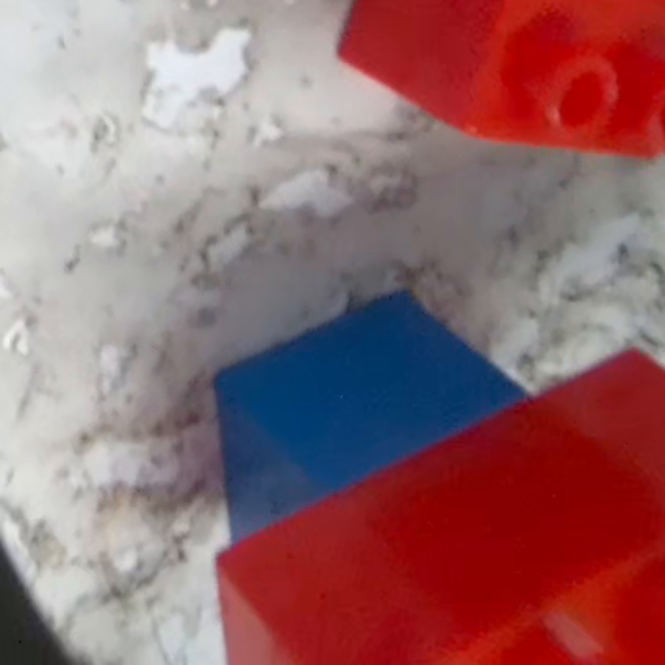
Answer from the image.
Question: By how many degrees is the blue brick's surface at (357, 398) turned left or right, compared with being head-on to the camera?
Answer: 4° right

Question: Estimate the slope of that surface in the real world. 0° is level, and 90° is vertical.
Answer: 88°

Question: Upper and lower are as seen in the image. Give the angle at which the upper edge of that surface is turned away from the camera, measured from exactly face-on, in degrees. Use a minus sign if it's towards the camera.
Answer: 43

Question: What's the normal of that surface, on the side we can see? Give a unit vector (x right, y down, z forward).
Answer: [0.04, -0.71, -0.70]

